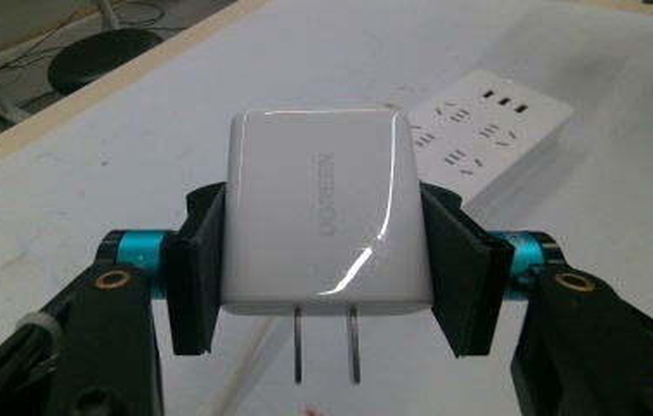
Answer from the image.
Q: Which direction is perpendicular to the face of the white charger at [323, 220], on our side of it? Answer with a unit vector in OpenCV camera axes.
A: (0.09, -0.38, -0.92)
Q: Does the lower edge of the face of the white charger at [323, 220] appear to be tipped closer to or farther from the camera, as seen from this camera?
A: Closer
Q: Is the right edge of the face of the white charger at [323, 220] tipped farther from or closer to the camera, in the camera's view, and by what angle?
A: 5° farther
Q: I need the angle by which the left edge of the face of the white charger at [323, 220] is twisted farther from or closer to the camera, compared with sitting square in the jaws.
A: 1° farther
